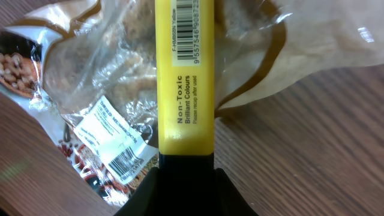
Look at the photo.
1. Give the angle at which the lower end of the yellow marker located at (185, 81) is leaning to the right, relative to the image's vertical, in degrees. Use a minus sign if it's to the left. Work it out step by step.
Ends: lower (189, 155); upper (179, 0)
Result: 4
